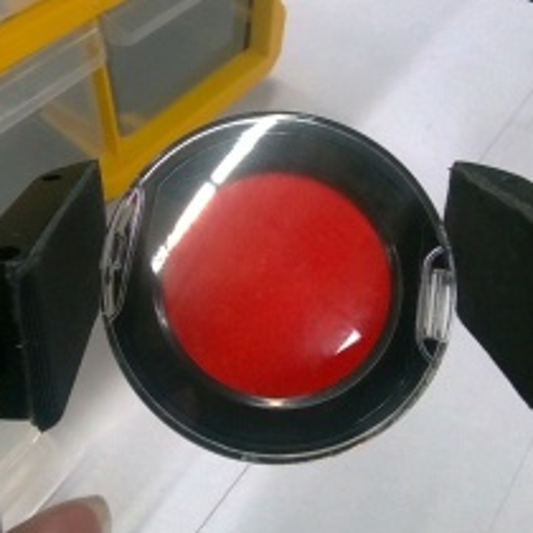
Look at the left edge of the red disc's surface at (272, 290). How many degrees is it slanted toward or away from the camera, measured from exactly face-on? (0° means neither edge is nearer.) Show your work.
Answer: Normal (right, down, forward): (0.05, -0.17, -0.98)
Result: Toward by 3 degrees
